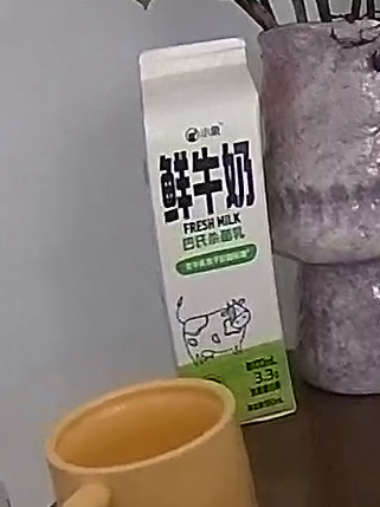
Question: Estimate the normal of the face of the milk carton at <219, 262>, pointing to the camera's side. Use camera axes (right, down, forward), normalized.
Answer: [0.12, 0.17, -0.98]

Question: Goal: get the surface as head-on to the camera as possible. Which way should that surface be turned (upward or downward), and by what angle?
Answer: turn it upward by 10 degrees

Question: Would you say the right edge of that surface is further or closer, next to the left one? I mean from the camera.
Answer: further

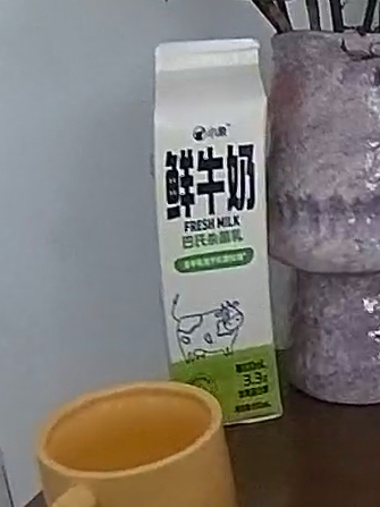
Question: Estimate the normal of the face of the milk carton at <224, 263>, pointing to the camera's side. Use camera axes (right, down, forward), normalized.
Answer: [0.10, 0.20, -0.97]

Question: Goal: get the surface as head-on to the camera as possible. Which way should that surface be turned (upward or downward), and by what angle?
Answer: turn it upward by 13 degrees

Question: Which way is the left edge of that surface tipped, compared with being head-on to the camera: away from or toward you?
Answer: toward me

